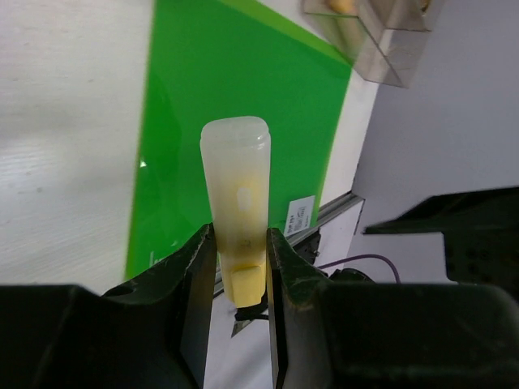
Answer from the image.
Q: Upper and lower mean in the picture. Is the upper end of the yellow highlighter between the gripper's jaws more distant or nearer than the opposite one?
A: Nearer.
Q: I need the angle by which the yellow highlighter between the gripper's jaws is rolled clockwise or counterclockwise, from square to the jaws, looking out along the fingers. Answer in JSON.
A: {"direction": "CCW", "degrees": 1}
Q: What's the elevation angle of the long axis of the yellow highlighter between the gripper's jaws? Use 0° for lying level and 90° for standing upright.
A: 5°.
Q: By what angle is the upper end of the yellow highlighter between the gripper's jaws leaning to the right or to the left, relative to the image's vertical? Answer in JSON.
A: {"direction": "left", "degrees": 4}
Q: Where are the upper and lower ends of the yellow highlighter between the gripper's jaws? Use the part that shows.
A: x=233, y=117 and x=245, y=307
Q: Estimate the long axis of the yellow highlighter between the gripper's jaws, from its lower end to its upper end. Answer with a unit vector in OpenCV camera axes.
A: [0.00, -0.75, -0.67]
